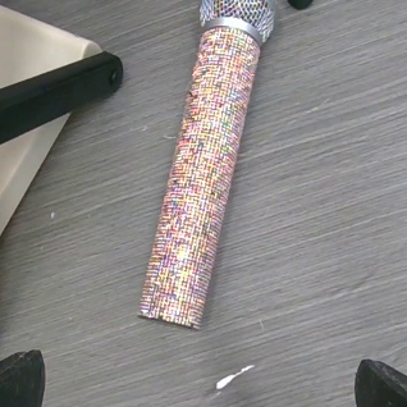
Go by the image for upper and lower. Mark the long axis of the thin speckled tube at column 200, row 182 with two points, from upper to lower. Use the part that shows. column 234, row 28 and column 169, row 322
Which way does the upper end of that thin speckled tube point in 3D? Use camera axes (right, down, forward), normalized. (0.21, -0.94, 0.28)
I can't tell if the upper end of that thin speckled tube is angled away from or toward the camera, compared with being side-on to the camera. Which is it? Away from the camera.
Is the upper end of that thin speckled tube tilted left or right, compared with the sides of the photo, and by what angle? 12° right.
